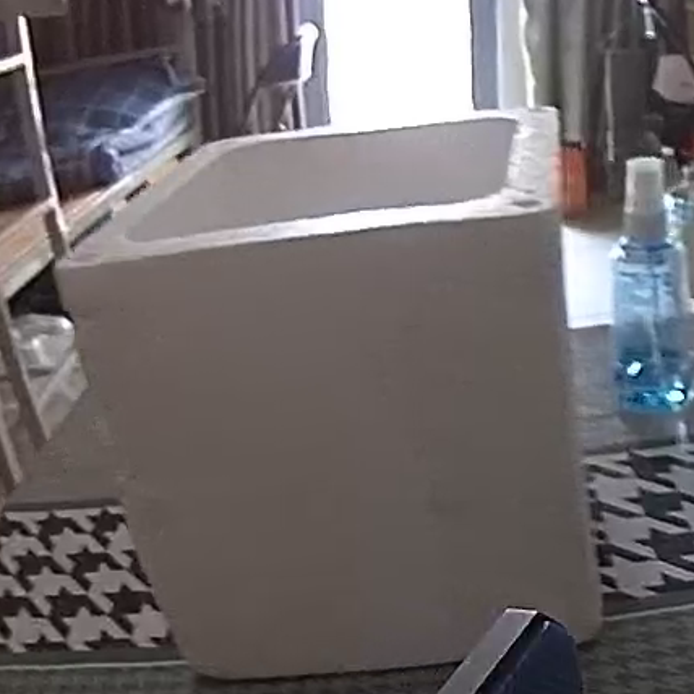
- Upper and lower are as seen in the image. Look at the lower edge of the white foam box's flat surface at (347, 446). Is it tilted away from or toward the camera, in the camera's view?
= Away.
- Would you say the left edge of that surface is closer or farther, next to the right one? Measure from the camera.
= Farther.
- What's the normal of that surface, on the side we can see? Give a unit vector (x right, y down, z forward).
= [-0.17, 0.39, -0.90]
